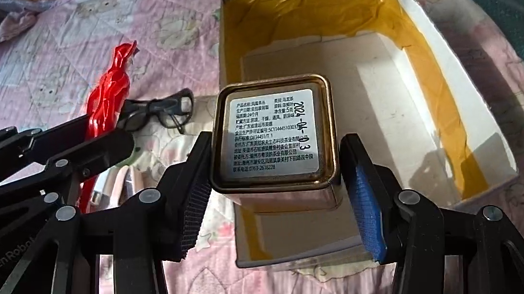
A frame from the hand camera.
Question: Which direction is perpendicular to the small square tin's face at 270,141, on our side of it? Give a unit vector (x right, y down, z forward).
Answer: (-0.28, -0.35, -0.89)

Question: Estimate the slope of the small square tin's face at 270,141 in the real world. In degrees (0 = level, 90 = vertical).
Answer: 8 deg.

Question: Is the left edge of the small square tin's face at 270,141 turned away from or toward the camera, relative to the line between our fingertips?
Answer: Away from the camera.

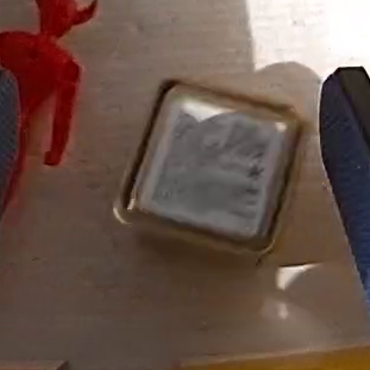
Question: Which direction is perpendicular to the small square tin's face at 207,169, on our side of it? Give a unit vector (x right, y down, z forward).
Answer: (0.06, -0.06, -1.00)

